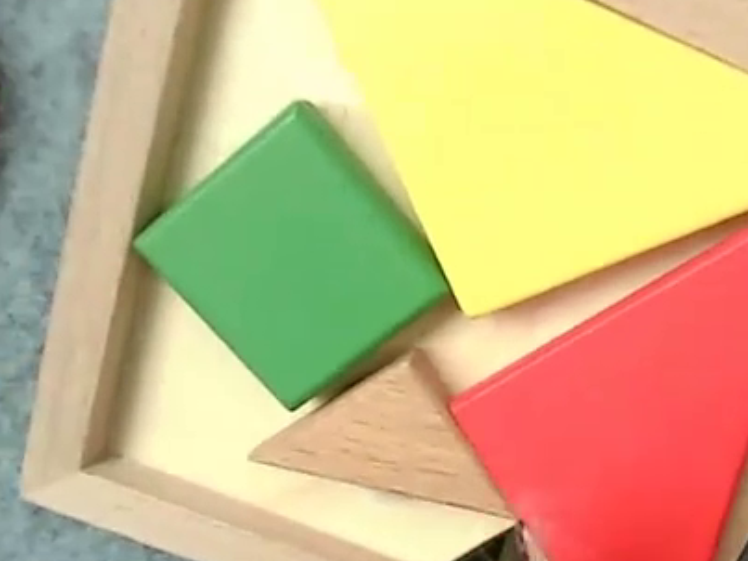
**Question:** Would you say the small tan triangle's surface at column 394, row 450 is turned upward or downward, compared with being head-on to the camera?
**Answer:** Down.

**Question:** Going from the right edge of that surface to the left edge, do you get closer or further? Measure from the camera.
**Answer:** Further.

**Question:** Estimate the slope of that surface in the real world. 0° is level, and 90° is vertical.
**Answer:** 2 degrees.

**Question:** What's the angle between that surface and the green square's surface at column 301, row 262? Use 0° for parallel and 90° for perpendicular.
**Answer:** 2 degrees.

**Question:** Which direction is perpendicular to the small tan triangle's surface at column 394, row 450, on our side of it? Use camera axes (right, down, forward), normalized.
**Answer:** (-0.26, 0.24, -0.94)

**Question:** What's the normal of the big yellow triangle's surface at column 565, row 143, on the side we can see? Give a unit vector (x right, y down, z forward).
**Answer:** (-0.23, 0.19, -0.95)

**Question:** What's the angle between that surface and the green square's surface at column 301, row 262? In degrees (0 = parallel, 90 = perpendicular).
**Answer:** 1 degree.

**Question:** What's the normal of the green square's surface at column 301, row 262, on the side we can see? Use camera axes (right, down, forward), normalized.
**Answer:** (-0.24, 0.21, -0.95)

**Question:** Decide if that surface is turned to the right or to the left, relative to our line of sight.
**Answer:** Left.

